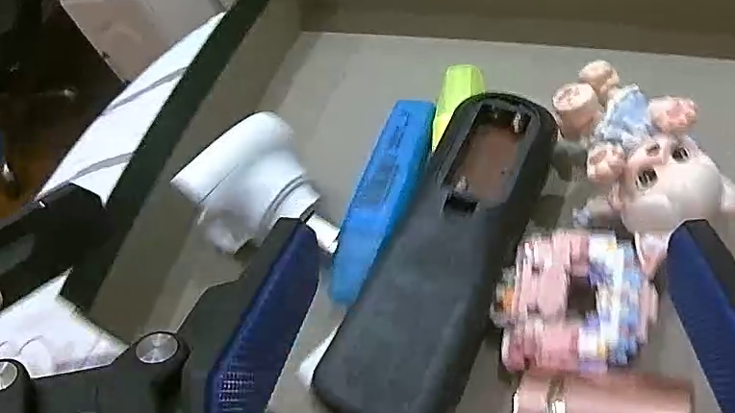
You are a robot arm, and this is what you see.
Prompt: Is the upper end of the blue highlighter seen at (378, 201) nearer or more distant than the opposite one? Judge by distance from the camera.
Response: More distant.

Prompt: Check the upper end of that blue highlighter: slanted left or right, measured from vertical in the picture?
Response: Right.

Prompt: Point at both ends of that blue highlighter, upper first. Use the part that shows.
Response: (422, 99) and (336, 303)

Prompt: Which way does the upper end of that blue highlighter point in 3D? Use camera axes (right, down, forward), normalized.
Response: x=0.36, y=-0.83, z=0.42

